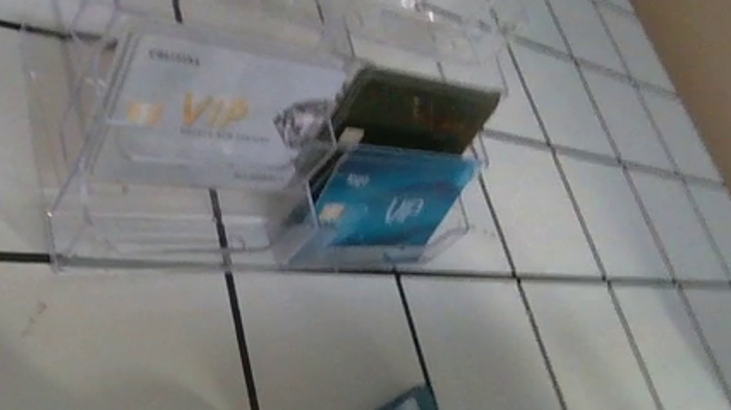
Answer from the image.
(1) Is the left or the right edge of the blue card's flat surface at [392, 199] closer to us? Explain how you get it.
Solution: Normal (right, down, forward): [0.58, 0.58, -0.57]
Result: Left.
